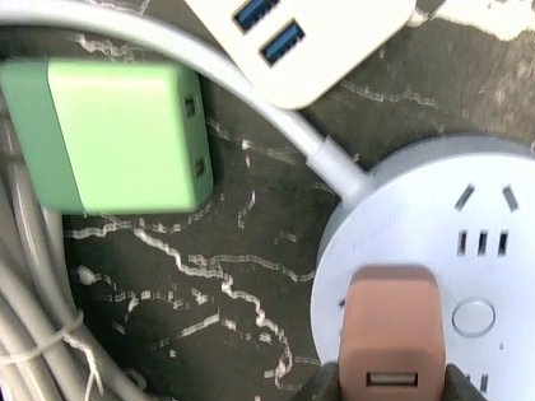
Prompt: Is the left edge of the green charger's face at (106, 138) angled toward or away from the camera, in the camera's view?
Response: away

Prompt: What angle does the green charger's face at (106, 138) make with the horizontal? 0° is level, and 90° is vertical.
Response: 3 deg

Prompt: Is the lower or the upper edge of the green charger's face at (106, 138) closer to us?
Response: upper

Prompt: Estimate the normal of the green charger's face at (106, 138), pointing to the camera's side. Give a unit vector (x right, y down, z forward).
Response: (-0.15, 0.26, -0.96)

